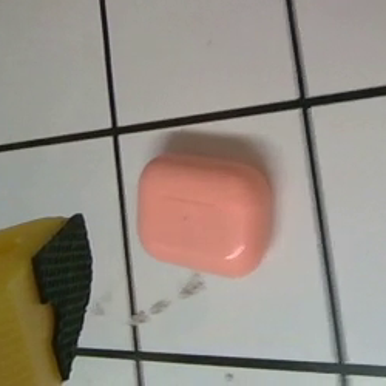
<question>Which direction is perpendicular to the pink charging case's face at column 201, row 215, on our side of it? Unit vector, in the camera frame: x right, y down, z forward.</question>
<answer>x=-0.46, y=0.15, z=-0.88</answer>
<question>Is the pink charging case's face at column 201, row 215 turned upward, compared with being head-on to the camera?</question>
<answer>no</answer>
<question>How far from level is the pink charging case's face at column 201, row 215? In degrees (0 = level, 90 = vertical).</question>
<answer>8°</answer>
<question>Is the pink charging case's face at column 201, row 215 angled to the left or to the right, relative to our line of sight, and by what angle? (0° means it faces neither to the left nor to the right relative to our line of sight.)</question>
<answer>left by 27°</answer>
